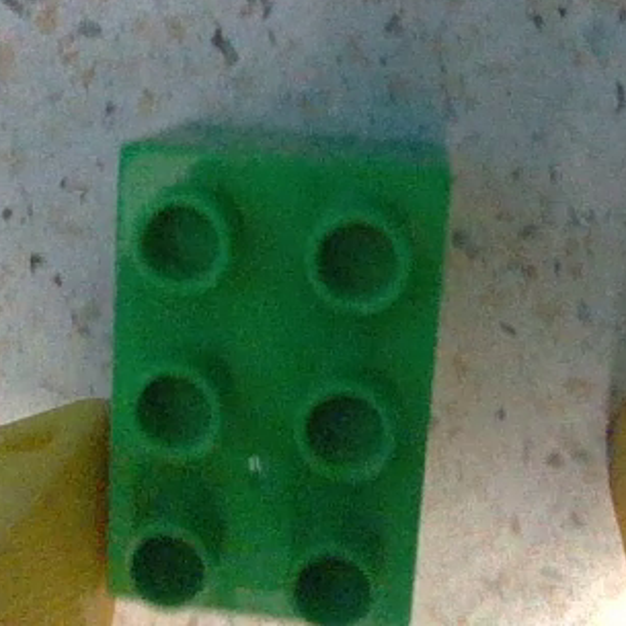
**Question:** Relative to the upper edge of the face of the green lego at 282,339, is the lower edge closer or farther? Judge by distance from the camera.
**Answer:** farther

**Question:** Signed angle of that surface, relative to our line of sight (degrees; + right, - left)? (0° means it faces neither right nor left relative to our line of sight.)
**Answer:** -8

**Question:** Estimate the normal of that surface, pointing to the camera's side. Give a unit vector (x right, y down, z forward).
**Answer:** [-0.09, 0.33, -0.94]

